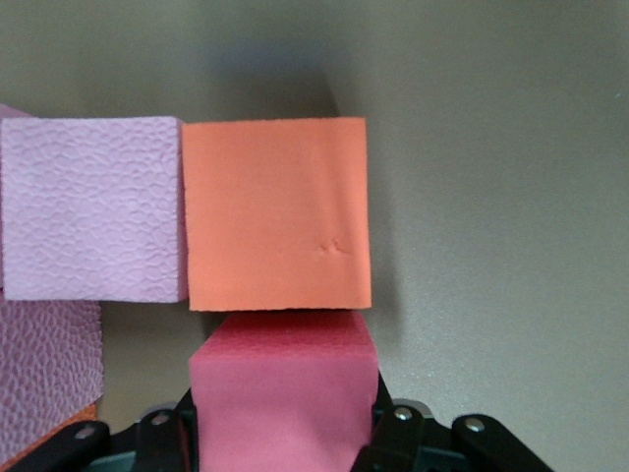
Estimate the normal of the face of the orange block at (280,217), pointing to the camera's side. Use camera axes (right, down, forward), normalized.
[-0.04, 0.00, -1.00]
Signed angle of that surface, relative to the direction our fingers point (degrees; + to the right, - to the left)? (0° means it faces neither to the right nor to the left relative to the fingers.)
-2
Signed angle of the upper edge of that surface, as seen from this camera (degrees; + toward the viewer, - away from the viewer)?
-3
